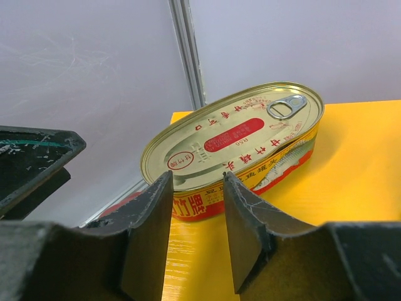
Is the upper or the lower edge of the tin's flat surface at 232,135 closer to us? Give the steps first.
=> Normal (right, down, forward): (-0.18, -0.66, -0.73)
Result: the lower edge
